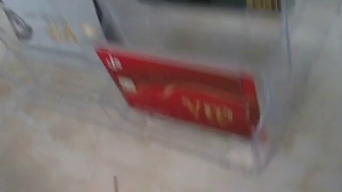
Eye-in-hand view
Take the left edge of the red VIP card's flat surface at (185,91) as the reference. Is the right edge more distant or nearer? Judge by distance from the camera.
nearer
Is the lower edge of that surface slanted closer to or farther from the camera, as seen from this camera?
farther
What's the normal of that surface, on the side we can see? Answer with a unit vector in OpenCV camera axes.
(-0.46, 0.75, -0.47)
